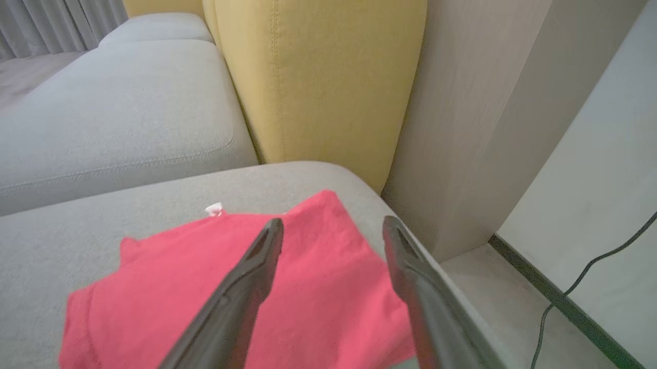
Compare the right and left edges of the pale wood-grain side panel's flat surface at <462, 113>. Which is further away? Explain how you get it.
Normal (right, down, forward): x=-0.86, y=0.26, z=-0.44
Result: left

